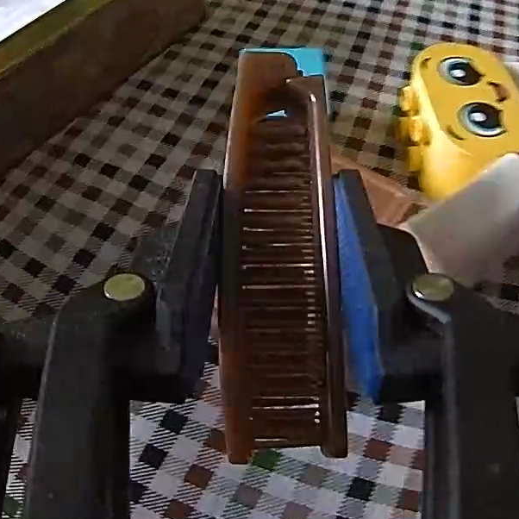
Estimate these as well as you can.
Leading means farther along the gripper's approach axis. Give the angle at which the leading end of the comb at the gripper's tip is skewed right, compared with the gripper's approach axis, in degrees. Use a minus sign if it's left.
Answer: -3
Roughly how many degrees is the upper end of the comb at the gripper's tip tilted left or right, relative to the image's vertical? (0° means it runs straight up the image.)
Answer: 3° left.
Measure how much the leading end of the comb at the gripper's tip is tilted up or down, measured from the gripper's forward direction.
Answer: 37° up.
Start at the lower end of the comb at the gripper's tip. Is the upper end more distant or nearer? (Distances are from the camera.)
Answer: More distant.
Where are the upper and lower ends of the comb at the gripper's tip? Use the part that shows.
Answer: (271, 47) and (291, 463)
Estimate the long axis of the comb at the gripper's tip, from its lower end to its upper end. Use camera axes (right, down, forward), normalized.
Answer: (-0.03, -0.96, 0.27)
